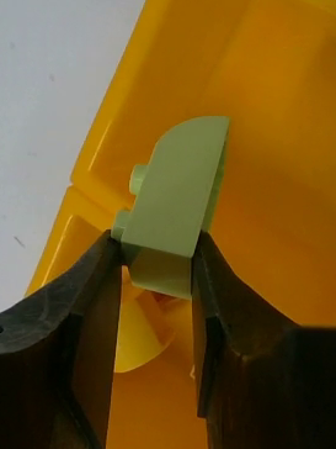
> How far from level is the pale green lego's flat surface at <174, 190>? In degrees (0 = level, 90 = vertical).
43 degrees
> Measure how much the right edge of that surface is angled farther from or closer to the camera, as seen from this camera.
6 degrees closer
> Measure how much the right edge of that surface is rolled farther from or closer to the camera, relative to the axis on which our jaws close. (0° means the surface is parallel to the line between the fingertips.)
5 degrees closer
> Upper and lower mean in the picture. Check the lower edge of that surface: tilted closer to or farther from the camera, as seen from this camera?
closer
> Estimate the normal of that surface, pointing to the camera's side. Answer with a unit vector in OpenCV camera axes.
x=-0.11, y=-0.42, z=-0.90
